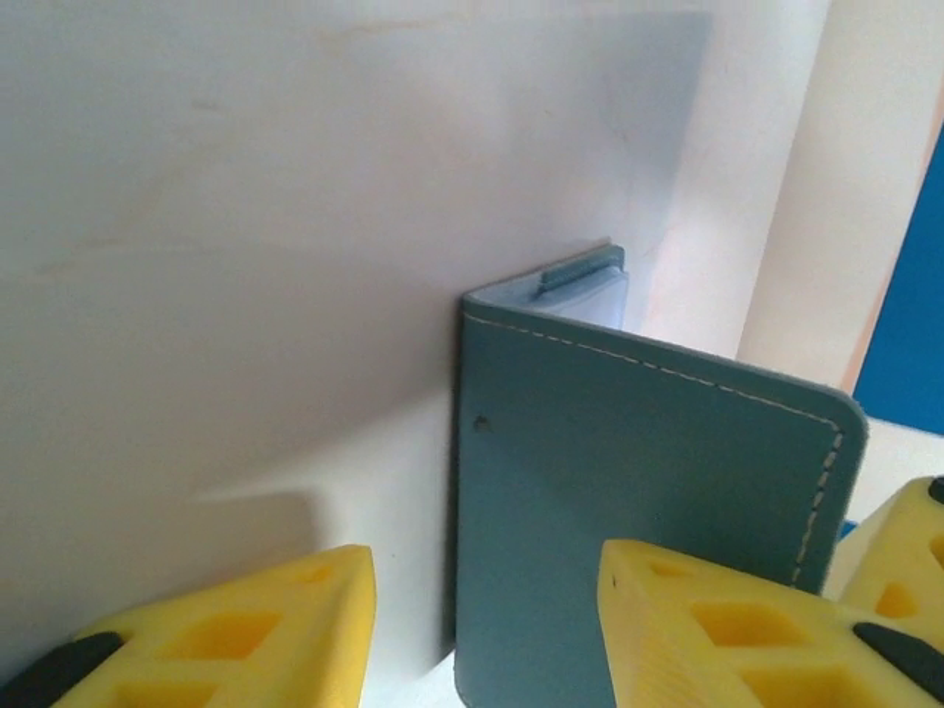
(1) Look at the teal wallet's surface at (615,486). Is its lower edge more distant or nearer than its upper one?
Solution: more distant
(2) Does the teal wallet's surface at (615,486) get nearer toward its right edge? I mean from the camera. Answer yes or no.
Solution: yes
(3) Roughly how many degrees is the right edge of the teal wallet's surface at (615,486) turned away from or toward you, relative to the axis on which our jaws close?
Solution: toward by 45 deg
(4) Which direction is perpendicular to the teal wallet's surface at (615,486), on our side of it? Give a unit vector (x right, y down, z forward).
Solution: (-0.72, 0.25, -0.65)
